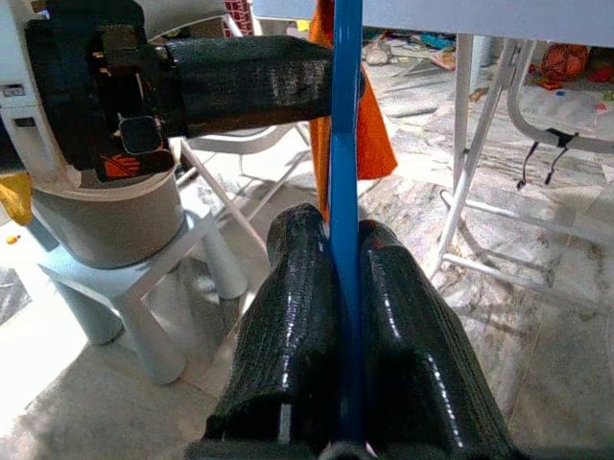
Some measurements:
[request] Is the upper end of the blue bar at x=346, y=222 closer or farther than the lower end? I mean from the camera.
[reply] Farther.
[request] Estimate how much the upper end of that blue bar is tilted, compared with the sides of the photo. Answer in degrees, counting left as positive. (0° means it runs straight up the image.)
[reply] 1
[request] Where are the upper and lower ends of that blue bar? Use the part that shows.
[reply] x=341, y=0 and x=351, y=443
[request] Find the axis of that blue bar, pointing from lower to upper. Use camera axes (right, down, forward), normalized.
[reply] x=0.03, y=-0.89, z=0.45
